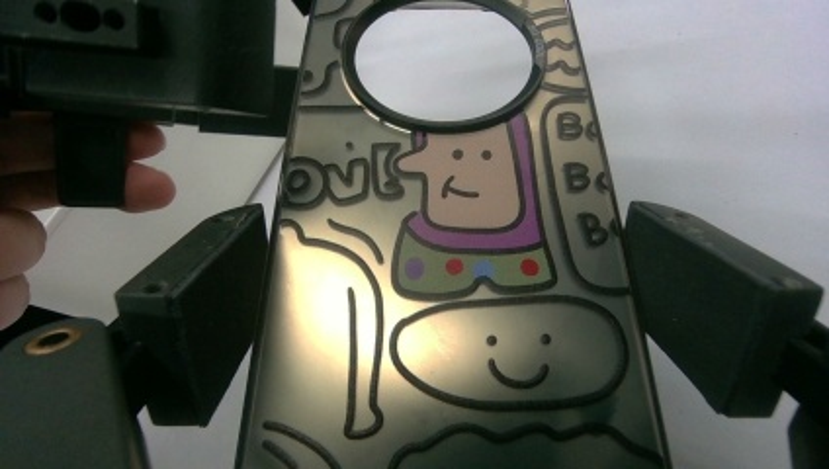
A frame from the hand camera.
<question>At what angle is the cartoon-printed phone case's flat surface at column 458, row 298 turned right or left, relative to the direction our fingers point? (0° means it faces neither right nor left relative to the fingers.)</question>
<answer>Left by 3°.</answer>
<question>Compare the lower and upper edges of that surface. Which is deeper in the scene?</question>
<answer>Upper.</answer>
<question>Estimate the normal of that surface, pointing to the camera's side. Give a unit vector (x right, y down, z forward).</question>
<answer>x=-0.03, y=-0.41, z=-0.91</answer>
